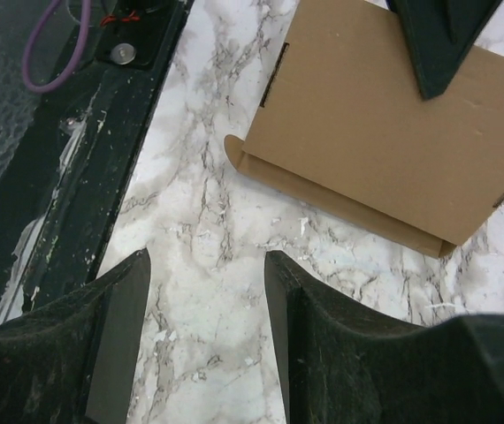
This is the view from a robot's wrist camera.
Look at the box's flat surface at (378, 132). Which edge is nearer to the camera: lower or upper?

the upper edge

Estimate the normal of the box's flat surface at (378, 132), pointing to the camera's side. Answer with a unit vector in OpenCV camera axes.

(-0.18, 0.50, -0.85)

